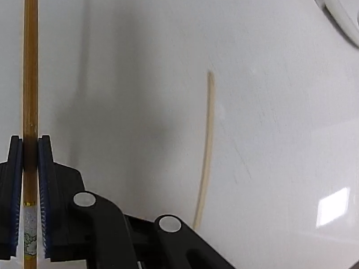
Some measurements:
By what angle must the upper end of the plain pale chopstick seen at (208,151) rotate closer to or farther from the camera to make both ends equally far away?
Turn it 4 deg closer to the camera.
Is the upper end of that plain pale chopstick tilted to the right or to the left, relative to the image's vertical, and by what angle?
5 deg to the right.
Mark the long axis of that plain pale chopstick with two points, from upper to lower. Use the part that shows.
(210,71) and (195,230)
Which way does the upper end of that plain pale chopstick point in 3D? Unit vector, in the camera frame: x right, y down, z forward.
[0.07, -0.99, 0.12]
